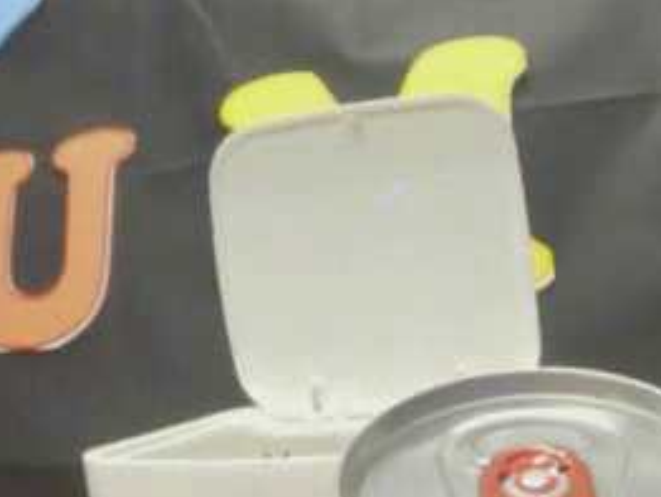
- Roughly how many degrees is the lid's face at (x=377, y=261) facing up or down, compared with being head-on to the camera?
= 0°
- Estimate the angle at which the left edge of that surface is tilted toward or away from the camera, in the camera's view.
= 15° away from the camera
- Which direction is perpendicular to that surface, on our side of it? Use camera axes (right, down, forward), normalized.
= [-0.31, -0.01, -0.95]
